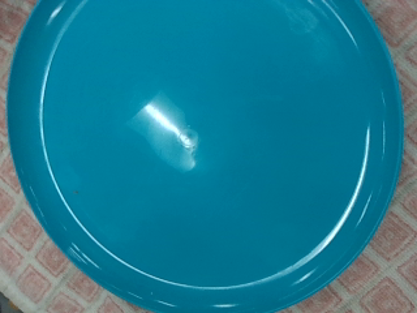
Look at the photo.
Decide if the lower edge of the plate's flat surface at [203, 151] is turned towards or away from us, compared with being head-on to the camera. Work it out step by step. Normal (right, down, forward): x=-0.26, y=0.19, z=-0.95
Result: away
